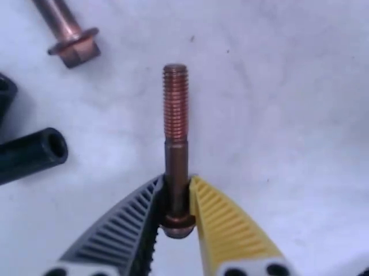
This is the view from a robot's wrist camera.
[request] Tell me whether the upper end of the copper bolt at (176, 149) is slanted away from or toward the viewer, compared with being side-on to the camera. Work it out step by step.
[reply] Ends: upper (176, 64); lower (177, 238)
Axis, lower to upper (right, down, forward): x=0.00, y=-0.95, z=-0.31
Result: Toward
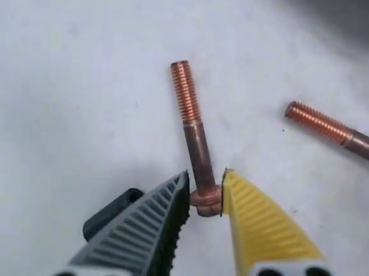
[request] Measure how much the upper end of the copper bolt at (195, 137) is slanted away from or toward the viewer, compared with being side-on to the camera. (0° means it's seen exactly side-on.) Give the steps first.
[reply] Ends: upper (178, 61); lower (212, 215)
Axis, lower to upper (right, down, forward): x=-0.22, y=-0.95, z=-0.22
Result: 14 deg toward
